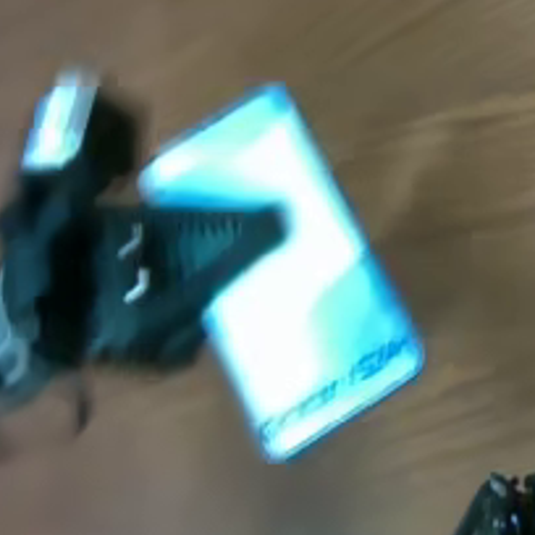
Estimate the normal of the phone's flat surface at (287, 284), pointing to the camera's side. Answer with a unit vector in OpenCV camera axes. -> [-0.39, -0.20, -0.90]
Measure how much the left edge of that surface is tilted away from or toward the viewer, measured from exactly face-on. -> 22° away from the viewer
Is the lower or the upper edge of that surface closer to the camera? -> the lower edge
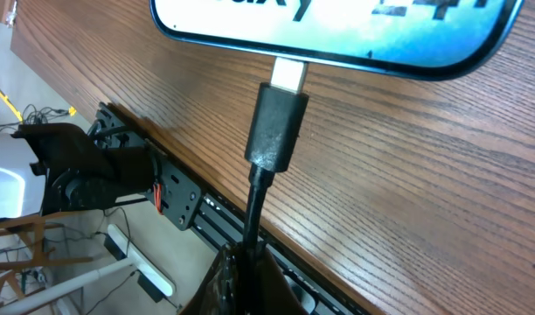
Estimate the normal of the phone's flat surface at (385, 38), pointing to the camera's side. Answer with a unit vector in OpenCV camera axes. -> [-0.44, 0.25, -0.86]
